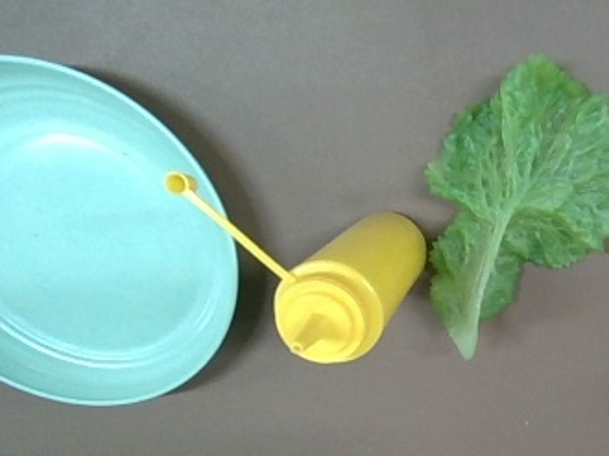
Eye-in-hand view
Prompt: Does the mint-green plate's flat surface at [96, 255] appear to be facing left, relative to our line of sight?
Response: yes

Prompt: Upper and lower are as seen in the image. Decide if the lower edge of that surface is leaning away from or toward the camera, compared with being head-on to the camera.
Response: away

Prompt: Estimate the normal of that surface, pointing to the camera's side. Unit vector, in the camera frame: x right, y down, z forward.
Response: [-0.31, 0.17, -0.94]

